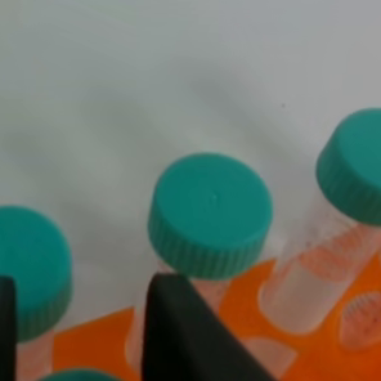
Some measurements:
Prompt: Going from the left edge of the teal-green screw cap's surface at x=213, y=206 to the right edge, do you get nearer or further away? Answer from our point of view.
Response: further away

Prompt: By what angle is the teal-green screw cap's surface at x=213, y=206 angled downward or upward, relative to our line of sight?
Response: 34° up

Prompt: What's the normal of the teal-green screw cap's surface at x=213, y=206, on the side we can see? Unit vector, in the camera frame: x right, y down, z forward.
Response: (0.14, -0.57, -0.81)

